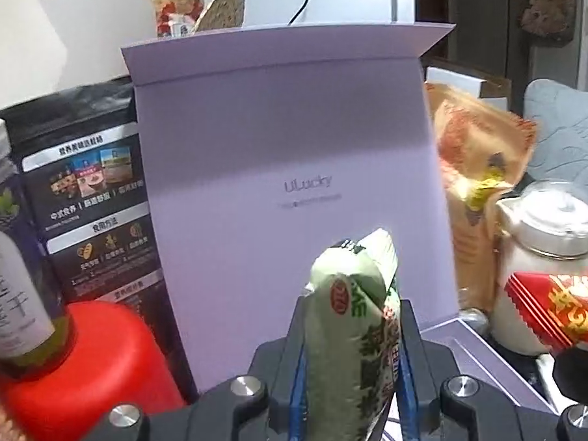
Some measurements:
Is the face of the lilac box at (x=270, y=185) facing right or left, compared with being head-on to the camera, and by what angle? 9° right
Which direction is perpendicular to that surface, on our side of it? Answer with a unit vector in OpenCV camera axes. x=0.22, y=0.03, z=-0.97
